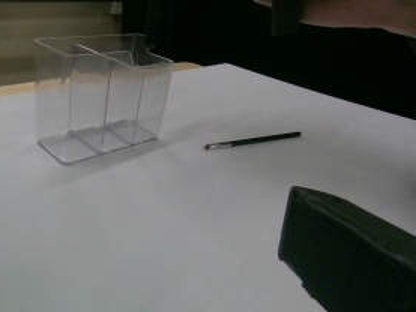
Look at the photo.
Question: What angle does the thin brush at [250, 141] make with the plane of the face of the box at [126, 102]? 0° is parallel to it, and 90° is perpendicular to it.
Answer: 13 degrees

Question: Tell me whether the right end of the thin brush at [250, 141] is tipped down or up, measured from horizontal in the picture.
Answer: up

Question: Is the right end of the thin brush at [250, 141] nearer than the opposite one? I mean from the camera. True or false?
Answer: false

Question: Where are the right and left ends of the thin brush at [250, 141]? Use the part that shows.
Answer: [301, 133] and [204, 148]

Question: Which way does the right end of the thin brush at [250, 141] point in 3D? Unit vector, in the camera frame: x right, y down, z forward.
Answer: [0.77, -0.12, 0.63]

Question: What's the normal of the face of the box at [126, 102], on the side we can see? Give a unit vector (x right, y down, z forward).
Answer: [0.75, 0.46, -0.47]

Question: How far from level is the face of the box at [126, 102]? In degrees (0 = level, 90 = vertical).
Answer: 90 degrees

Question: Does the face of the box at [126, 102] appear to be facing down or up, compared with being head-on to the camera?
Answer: down

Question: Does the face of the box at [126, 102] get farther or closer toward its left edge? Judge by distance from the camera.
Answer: closer

